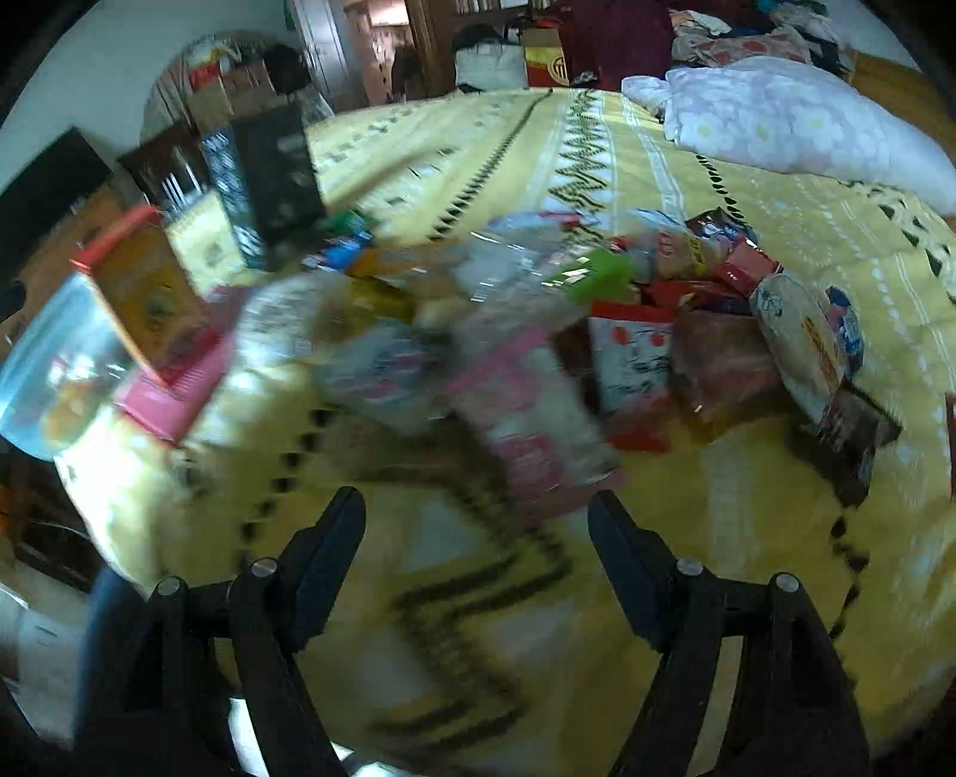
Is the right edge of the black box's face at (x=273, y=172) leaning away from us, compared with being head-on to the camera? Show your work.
Normal (right, down, forward): [0.85, 0.32, -0.41]
Result: Yes
